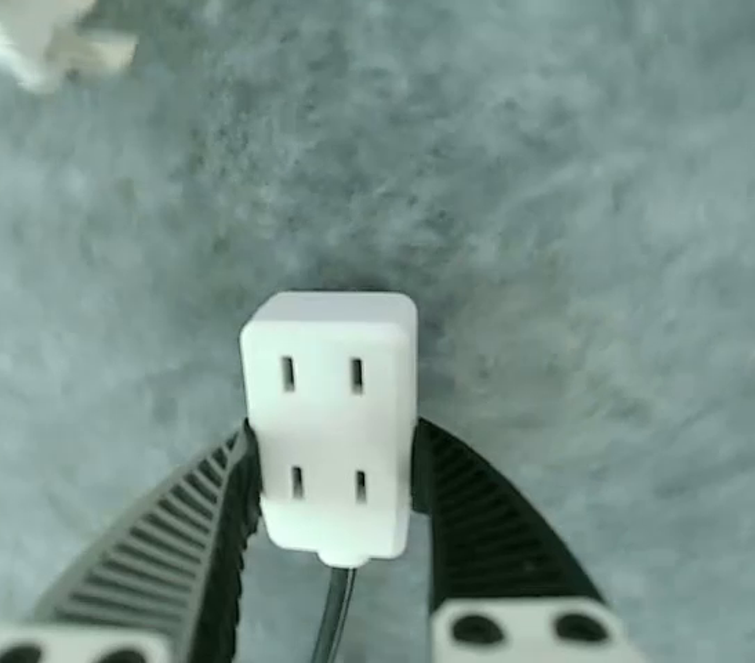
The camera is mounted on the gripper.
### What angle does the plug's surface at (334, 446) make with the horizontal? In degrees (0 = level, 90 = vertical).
11°

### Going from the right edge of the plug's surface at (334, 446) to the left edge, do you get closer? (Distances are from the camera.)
no

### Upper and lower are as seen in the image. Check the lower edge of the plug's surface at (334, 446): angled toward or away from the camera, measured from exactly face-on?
away

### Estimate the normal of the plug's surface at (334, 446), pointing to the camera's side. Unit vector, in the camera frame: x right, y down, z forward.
(-0.09, 0.38, -0.92)

